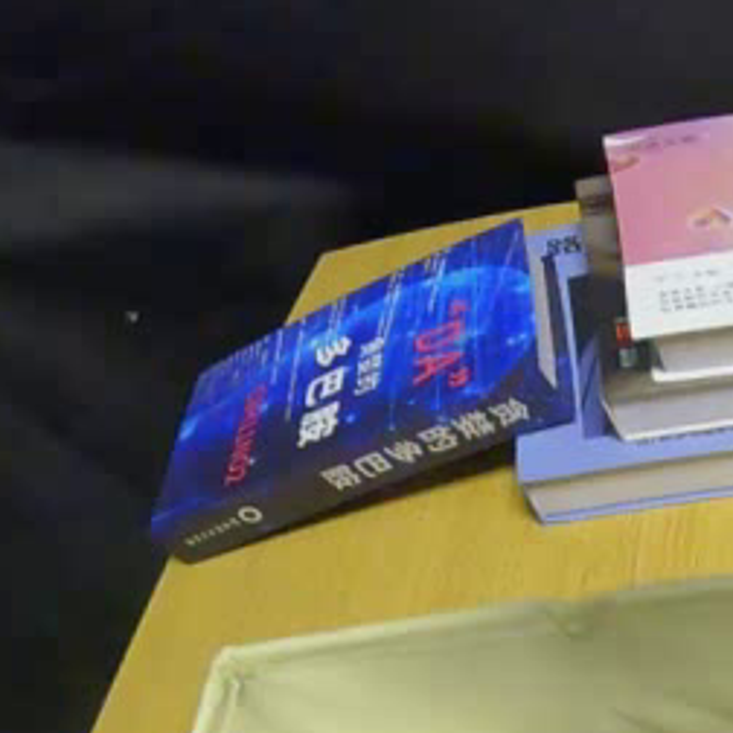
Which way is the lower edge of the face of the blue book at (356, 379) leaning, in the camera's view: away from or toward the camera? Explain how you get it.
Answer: Normal (right, down, forward): [-0.62, -0.63, -0.47]
Result: toward
